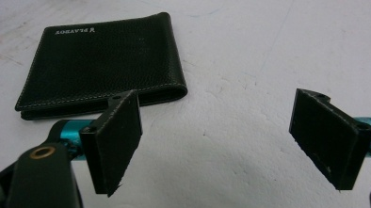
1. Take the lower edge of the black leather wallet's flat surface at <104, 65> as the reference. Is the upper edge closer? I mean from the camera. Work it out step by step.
Normal (right, down, forward): [-0.03, -0.60, -0.80]
Result: no
